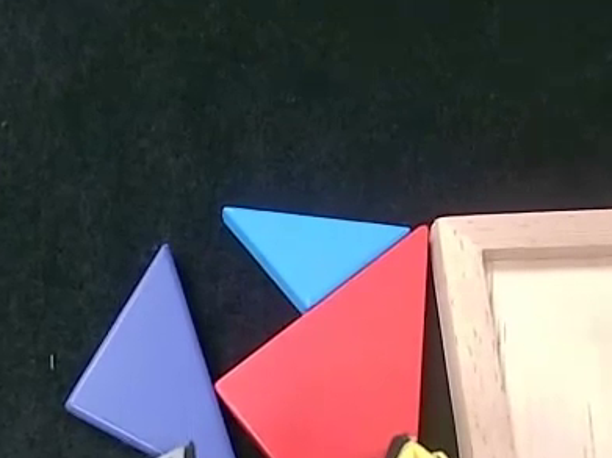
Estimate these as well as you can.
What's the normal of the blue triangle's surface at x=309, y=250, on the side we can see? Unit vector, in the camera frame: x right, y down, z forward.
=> [0.12, -0.40, -0.91]
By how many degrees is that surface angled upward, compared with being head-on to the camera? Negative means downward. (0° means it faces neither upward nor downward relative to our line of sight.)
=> 22
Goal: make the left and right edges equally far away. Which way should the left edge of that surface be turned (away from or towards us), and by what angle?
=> Turn it 8 deg away from us
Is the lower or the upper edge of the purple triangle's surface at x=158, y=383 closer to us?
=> Lower
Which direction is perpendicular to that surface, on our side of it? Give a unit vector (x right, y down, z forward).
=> [0.12, -0.42, -0.90]
